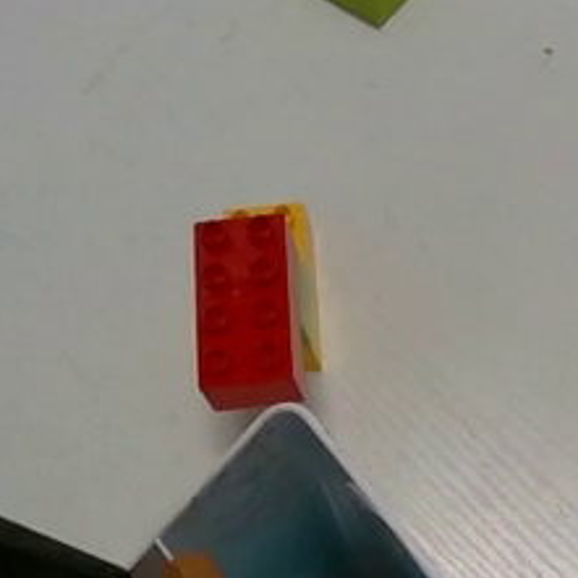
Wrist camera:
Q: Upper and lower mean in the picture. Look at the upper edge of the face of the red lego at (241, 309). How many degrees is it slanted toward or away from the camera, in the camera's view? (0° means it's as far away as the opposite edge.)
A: 31 deg away
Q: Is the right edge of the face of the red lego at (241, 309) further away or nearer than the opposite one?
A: nearer
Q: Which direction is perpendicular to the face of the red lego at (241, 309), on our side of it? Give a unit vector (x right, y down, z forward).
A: (-0.22, -0.51, -0.83)
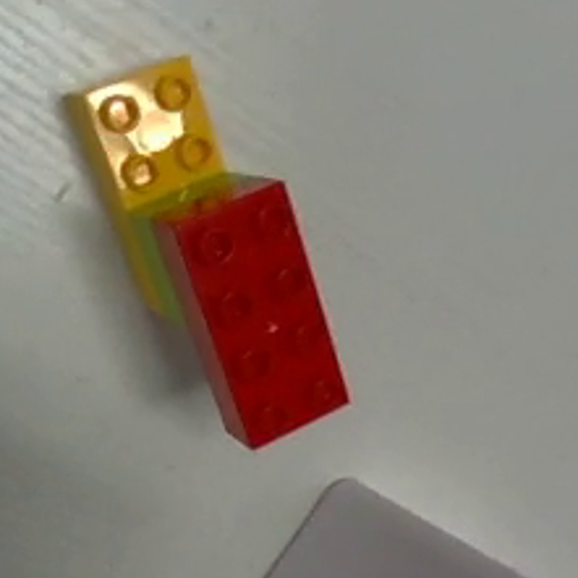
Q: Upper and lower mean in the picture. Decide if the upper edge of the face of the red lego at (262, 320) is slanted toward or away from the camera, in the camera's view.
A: toward
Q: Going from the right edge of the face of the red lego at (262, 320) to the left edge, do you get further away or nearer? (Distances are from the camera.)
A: nearer
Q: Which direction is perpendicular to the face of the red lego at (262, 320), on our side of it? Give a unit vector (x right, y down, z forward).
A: (0.35, 0.18, -0.92)
